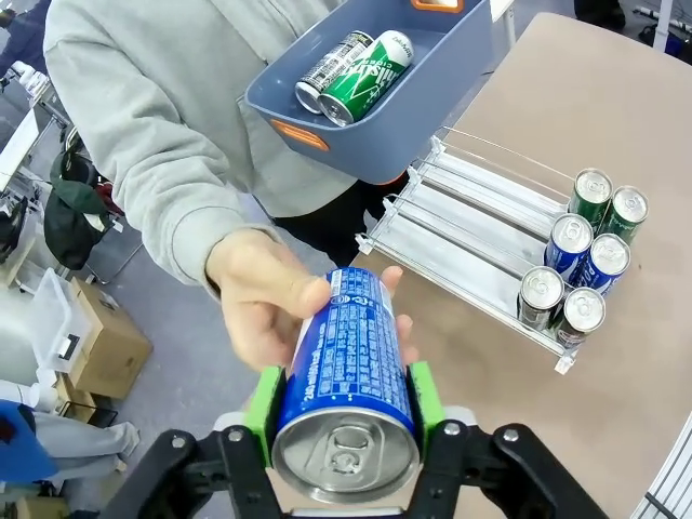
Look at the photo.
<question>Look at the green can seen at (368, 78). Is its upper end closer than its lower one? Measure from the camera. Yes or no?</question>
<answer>no</answer>
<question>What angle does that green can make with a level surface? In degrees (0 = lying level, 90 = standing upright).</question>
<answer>1°</answer>
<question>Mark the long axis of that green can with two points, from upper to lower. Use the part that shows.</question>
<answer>(408, 38) and (330, 119)</answer>
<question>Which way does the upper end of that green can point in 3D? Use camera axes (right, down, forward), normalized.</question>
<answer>(0.62, -0.78, 0.09)</answer>
